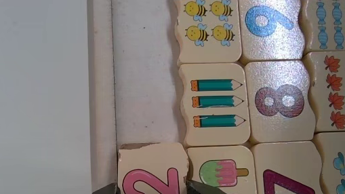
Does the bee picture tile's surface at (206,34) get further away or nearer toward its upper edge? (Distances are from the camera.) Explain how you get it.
Normal (right, down, forward): (0.18, -0.34, -0.92)
Result: further away

